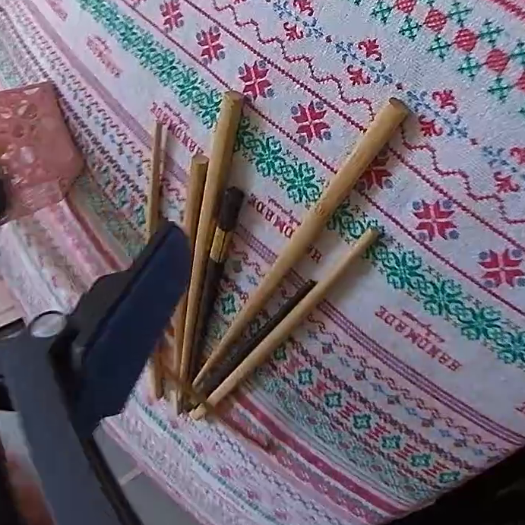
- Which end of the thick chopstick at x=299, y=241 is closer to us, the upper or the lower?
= Upper
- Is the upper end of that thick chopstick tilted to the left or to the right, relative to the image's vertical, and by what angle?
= 36° right
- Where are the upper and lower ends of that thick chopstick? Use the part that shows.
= x=400, y=100 and x=198, y=379
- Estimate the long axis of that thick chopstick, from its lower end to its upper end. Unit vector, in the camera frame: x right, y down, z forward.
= [0.38, -0.56, -0.74]
